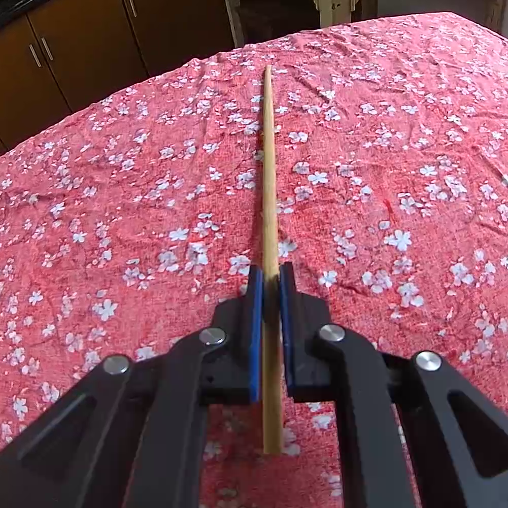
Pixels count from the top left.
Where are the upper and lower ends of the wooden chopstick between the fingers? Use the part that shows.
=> 268,65 and 273,454
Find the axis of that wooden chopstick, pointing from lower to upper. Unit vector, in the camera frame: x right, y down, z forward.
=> (0.02, -0.87, 0.49)
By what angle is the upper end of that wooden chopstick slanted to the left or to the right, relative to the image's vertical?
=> Left by 1°.
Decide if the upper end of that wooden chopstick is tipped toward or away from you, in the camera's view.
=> Away.
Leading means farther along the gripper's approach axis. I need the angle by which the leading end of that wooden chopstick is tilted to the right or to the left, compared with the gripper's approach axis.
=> Left by 1°.
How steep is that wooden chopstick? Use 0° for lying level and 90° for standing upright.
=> 0°.
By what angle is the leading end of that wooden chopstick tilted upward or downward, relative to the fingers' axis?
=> Up by 35°.
